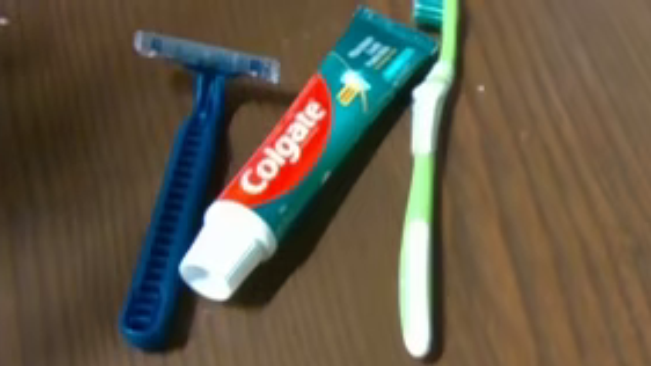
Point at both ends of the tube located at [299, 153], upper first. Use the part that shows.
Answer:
[407, 14] and [194, 291]
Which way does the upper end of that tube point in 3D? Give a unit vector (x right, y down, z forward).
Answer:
x=0.45, y=-0.61, z=0.65
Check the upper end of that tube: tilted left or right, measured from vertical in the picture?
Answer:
Right
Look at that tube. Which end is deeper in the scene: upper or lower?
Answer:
Upper
